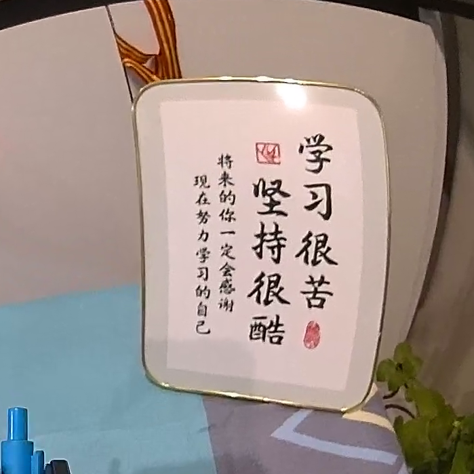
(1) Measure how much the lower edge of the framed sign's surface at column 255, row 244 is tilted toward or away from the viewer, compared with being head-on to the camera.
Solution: Away by 4°.
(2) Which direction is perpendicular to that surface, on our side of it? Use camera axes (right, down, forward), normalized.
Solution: [-0.04, 0.05, -1.00]
